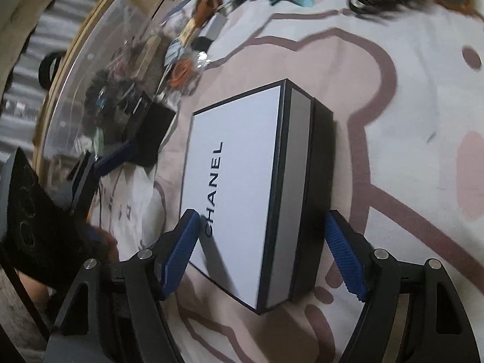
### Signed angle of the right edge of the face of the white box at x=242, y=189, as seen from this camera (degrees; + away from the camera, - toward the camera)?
-47

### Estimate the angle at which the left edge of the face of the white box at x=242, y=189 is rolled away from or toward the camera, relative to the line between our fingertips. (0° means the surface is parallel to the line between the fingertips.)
42 deg away

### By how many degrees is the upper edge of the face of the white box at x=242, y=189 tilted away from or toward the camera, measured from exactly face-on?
6 deg away

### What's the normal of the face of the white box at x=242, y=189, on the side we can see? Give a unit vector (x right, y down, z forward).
(-0.73, -0.10, -0.68)

